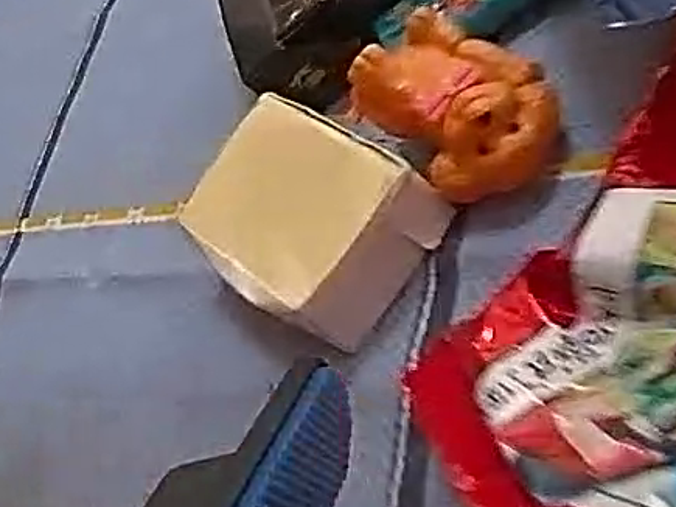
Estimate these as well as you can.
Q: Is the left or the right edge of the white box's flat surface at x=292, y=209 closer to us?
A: right
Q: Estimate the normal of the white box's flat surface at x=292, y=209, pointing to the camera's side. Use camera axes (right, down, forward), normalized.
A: (-0.59, -0.38, -0.71)
